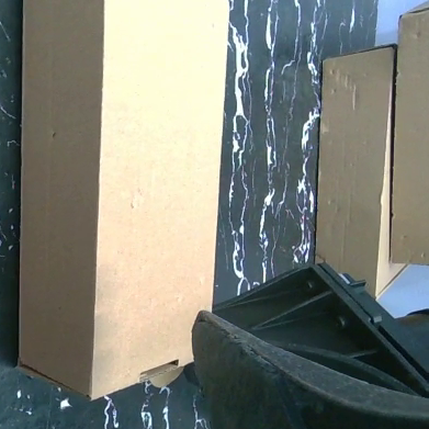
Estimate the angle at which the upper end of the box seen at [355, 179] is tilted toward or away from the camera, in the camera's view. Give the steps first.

Ends: upper [358, 52]; lower [352, 295]
Axis, lower to upper (right, down, forward): [-0.06, -0.99, -0.11]
Result: toward by 3 degrees

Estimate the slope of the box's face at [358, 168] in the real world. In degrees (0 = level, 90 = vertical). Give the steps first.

Normal (right, down, forward): [-0.39, 0.12, -0.91]
Up: [0.88, 0.04, -0.47]
Result: 85 degrees

